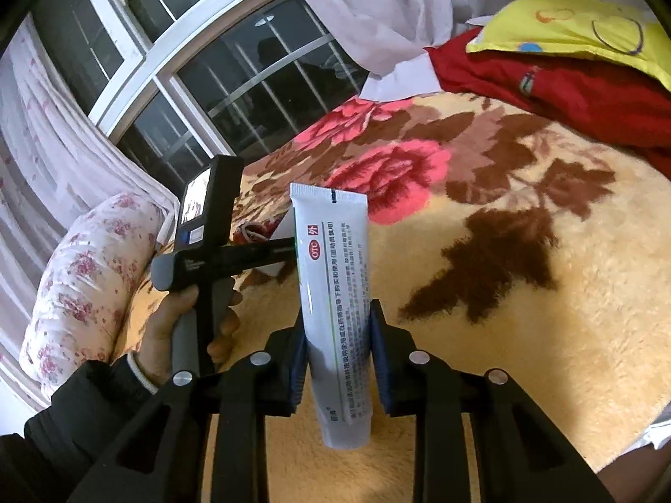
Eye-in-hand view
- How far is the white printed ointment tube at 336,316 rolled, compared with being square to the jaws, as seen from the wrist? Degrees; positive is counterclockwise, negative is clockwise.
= 4
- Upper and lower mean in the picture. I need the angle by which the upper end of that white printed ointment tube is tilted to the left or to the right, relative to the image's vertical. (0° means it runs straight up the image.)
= 4 deg to the left.
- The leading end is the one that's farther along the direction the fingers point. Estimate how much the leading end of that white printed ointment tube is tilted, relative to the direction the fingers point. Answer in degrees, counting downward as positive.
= -73
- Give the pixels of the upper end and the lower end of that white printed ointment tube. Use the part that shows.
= 328,180 and 346,449
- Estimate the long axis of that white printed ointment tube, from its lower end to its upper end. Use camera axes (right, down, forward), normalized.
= (-0.06, -1.00, 0.03)
